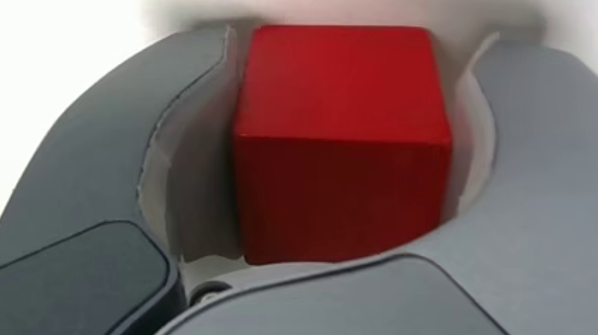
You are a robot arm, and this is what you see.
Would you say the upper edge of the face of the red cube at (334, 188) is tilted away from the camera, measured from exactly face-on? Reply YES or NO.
NO
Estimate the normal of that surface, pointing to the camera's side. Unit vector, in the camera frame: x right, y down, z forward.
(-0.05, 0.64, -0.77)
